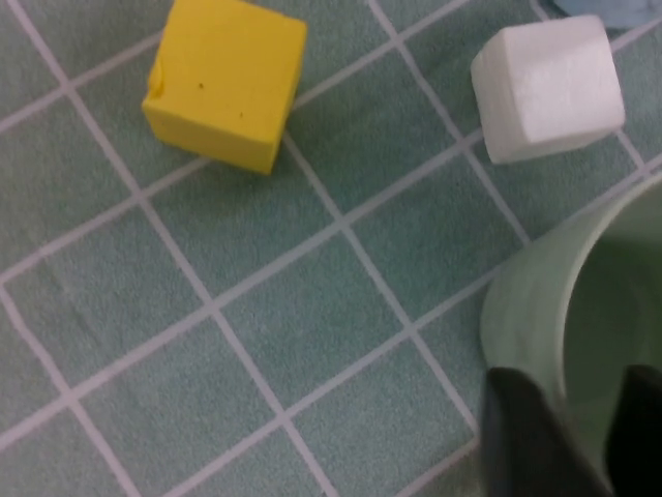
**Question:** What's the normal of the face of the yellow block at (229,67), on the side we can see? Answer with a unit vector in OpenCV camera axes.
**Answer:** x=0.10, y=-0.15, z=-0.98

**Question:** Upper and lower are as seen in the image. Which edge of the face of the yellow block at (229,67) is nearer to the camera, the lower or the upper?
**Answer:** the lower edge

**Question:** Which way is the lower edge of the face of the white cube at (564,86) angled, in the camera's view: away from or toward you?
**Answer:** toward me

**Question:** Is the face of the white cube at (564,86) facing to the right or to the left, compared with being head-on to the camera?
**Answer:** to the right

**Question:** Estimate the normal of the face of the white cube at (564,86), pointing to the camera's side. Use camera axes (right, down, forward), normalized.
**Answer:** x=0.22, y=-0.08, z=-0.97

